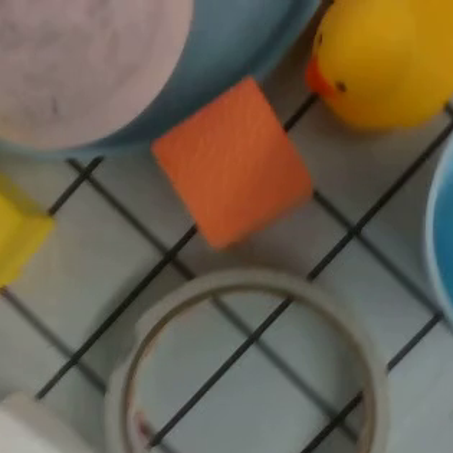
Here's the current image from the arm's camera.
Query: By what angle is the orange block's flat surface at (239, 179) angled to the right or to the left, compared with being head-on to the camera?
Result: 2 deg right
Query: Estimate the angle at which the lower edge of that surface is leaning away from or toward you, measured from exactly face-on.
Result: 5 deg toward
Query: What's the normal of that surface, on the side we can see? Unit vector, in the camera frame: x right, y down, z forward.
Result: x=0.03, y=-0.04, z=-1.00
